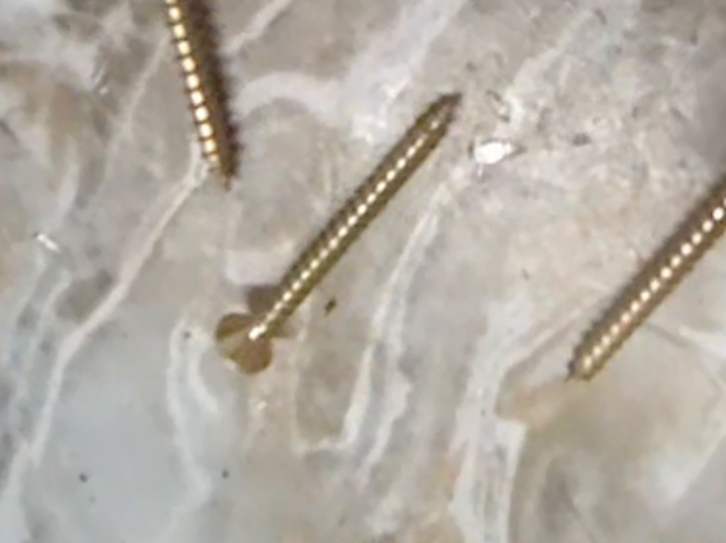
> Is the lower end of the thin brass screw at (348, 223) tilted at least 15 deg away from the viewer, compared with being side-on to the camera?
yes
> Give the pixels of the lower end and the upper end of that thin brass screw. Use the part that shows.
(230, 360) and (458, 97)
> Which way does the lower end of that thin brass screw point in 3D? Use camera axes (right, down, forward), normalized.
[-0.53, 0.56, 0.63]
